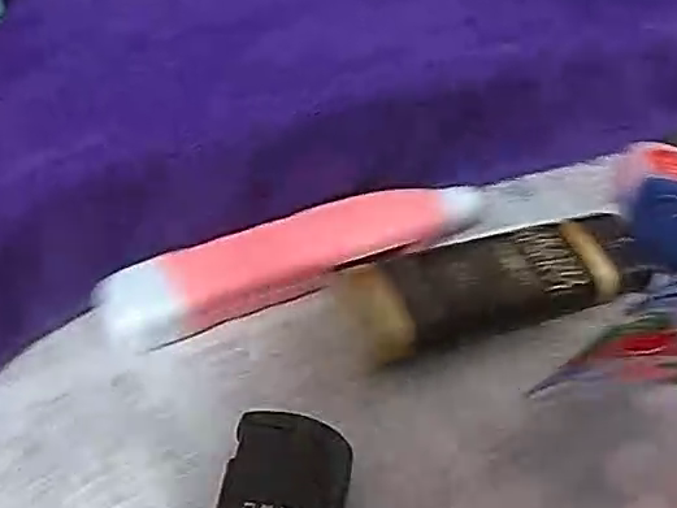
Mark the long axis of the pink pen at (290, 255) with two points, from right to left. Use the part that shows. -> (480, 190) and (102, 327)
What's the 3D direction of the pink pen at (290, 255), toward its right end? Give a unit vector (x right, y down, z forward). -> x=0.85, y=-0.32, z=0.41
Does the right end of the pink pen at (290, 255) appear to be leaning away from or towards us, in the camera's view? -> away
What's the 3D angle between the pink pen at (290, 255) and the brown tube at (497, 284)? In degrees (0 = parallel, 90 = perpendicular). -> 6°
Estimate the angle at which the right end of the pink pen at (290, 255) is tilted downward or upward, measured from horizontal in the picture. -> 20° up
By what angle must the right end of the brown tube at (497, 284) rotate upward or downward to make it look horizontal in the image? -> turn it 14° down
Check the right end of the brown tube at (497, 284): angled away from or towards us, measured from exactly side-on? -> away
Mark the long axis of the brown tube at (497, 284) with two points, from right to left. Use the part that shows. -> (645, 248) and (349, 323)
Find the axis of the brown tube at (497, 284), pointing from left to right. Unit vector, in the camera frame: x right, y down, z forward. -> x=0.89, y=-0.21, z=0.40
